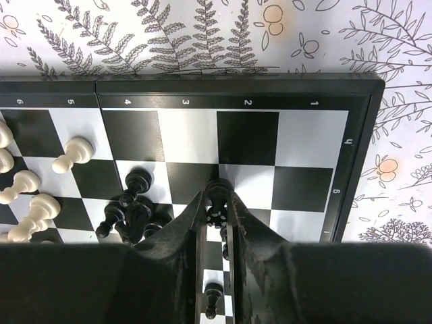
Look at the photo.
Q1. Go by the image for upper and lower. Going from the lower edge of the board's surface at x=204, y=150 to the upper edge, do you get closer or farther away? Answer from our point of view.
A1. Closer

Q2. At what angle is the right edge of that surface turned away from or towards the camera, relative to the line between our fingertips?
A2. 8 degrees towards

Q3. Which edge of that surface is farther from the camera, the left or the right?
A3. Left

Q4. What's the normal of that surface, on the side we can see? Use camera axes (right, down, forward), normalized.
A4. [-0.14, 0.51, -0.85]

